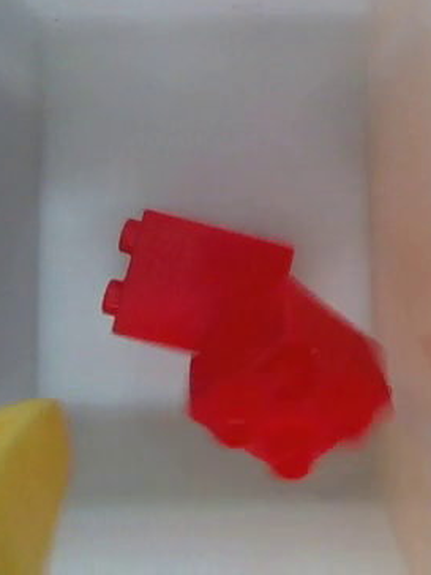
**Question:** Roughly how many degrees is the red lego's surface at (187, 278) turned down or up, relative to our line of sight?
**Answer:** 4° down

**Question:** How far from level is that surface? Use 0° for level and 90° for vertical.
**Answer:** 3°

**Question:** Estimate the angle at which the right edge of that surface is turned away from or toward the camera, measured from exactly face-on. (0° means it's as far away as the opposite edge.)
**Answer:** 5° toward the camera

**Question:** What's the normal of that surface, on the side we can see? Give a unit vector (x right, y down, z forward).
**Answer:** x=-0.04, y=0.08, z=-1.00

